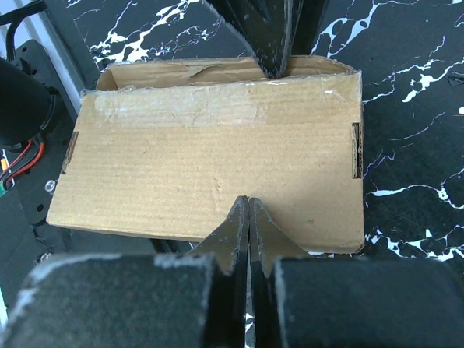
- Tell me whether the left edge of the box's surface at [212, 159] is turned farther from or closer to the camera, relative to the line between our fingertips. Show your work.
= Normal (right, down, forward): (-0.29, -0.29, -0.91)
Line between the fingertips: (1.00, -0.01, -0.07)
Result: farther
